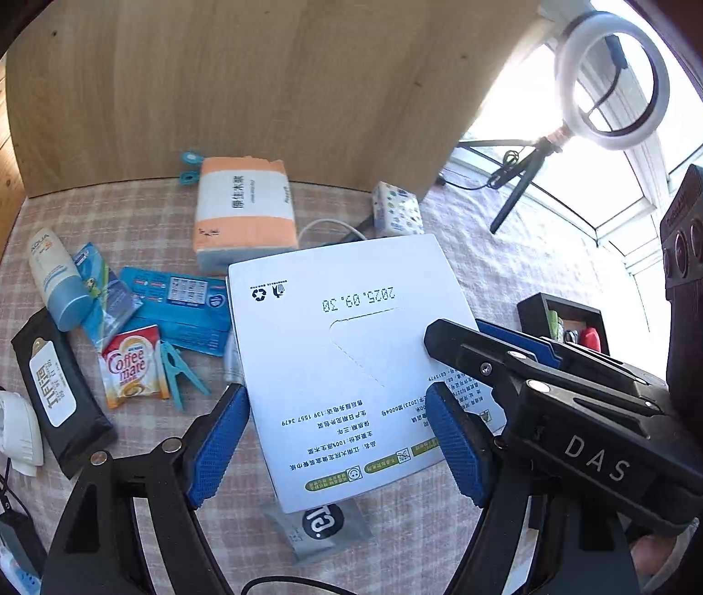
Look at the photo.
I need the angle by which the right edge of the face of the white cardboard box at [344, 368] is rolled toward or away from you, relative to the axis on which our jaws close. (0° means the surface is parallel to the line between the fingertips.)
9° away.
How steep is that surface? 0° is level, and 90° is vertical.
11°.
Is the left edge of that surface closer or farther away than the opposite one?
Closer.
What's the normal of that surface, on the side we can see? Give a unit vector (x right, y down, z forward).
x=0.20, y=-0.32, z=-0.93
